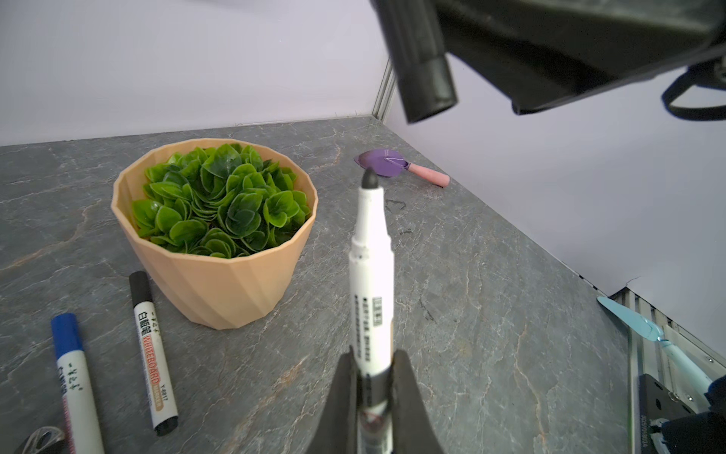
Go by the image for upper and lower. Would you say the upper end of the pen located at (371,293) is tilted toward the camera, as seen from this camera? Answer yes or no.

Yes.

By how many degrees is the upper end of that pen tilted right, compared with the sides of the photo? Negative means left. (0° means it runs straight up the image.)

-1

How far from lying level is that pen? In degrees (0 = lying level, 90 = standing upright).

55°.

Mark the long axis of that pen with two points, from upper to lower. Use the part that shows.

(368,168) and (375,453)

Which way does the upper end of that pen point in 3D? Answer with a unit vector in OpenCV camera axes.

(-0.03, -0.97, -0.23)

